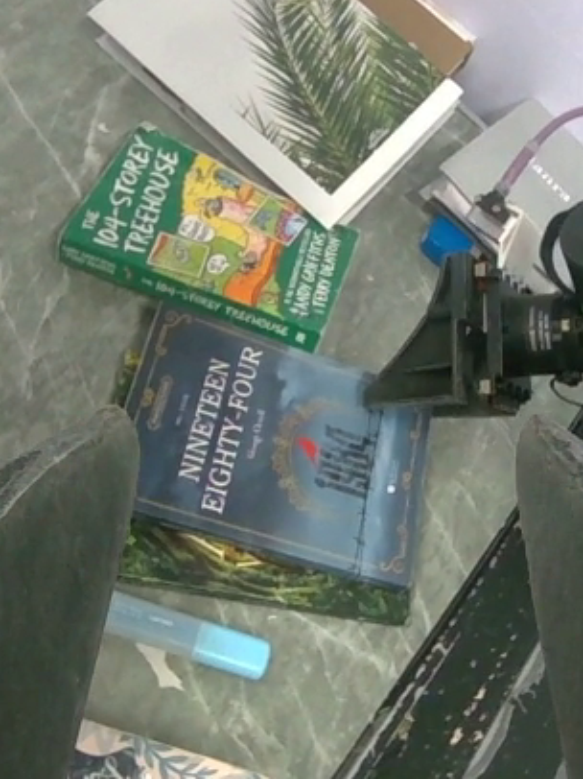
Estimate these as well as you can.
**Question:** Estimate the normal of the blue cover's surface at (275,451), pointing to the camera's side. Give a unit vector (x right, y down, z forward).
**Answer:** (0.32, -0.40, -0.86)

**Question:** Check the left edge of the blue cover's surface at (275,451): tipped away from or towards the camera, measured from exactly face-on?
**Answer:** Towards

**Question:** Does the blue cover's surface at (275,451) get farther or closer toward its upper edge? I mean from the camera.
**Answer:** Farther

